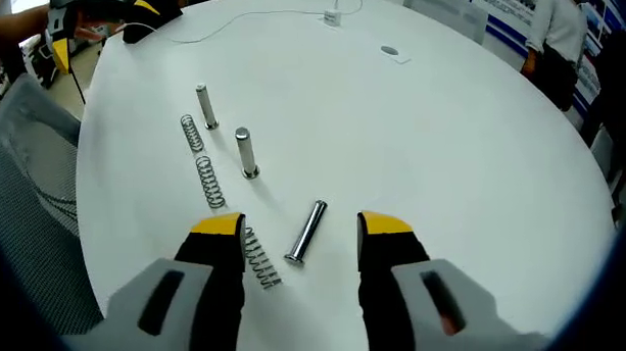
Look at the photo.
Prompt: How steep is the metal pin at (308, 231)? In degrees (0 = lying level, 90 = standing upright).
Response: 3 degrees.

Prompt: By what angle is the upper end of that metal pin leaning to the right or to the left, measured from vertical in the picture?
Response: Right by 27 degrees.

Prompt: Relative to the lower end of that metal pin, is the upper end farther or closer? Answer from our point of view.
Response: Farther.

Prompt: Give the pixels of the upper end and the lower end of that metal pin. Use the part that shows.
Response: (323, 201) and (292, 261)

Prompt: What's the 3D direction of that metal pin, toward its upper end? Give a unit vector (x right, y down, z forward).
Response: [0.38, -0.74, 0.55]

